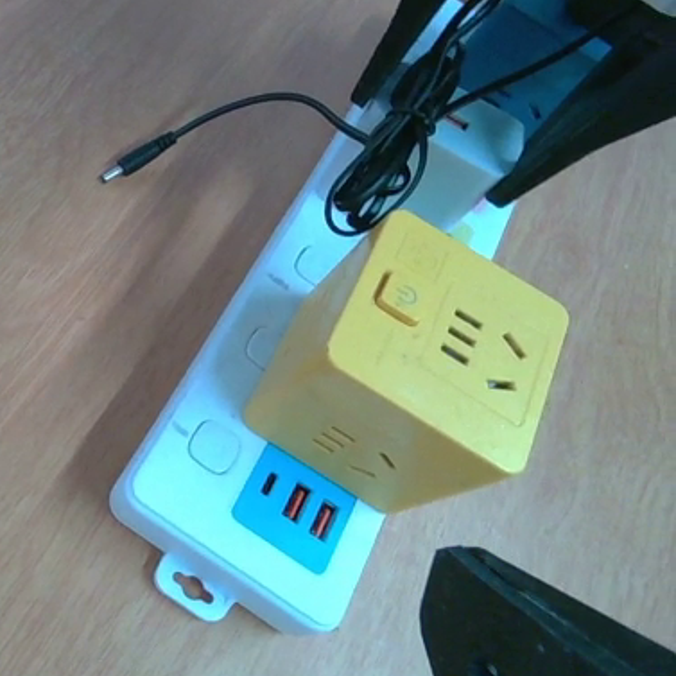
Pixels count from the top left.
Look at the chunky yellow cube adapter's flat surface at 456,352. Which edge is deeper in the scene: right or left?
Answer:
Right
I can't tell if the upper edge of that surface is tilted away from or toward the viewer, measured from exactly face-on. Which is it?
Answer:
Away
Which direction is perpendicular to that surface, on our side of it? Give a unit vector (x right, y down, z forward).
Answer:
x=0.47, y=-0.39, z=-0.79
